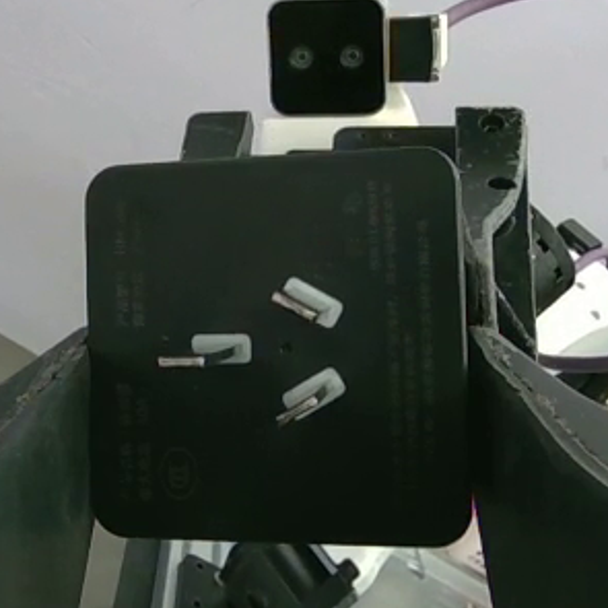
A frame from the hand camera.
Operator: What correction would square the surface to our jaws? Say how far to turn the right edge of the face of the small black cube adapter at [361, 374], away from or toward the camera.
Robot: Turn it 8 degrees away from the camera
